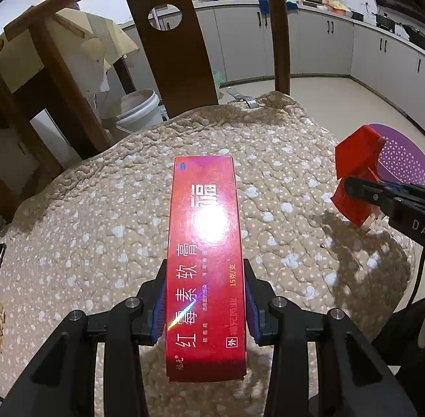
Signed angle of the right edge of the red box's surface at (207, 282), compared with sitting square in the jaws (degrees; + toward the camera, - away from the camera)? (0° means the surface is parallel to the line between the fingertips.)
-1

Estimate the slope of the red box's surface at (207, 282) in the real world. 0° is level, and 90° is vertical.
16°

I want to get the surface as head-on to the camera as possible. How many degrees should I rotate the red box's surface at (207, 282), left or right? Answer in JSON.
{"turn": "left", "degrees": 2}

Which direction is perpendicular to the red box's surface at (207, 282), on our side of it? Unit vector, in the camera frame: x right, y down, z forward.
x=0.05, y=-0.46, z=-0.89

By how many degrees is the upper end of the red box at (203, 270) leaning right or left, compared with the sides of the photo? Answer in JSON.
{"direction": "none", "degrees": 0}

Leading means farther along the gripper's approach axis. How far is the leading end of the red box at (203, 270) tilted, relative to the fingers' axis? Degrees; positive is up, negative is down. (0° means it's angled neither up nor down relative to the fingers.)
49

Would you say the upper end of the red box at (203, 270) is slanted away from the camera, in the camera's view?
yes

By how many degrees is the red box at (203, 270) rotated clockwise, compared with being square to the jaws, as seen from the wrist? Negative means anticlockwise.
-1

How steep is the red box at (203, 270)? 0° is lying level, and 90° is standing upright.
9°

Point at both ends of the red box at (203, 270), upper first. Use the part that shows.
(203, 156) and (204, 382)

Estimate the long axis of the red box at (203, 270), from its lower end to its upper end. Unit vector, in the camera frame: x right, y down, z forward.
x=-0.02, y=-0.89, z=0.46

